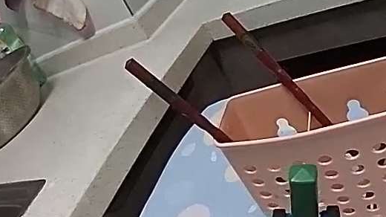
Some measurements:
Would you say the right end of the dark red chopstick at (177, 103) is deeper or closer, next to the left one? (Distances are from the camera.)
Deeper.

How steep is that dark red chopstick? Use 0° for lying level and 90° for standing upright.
69 degrees.

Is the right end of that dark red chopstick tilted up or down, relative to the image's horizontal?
Down.

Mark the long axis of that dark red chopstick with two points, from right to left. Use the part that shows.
(229, 143) and (126, 61)

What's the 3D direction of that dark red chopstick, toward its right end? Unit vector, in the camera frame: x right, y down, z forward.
[0.75, 0.59, 0.29]

